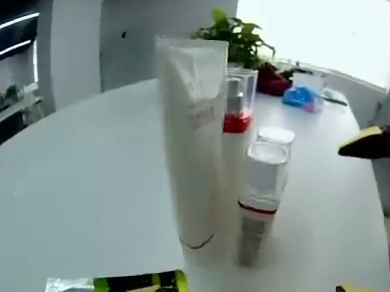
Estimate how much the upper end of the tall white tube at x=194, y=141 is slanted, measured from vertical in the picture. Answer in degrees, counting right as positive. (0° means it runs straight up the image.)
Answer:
0
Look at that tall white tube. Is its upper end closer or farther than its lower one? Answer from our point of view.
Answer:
closer
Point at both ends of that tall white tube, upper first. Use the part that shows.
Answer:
x=198, y=36 and x=199, y=248
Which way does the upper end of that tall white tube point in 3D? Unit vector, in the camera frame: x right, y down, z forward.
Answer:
(-0.02, -0.92, -0.39)
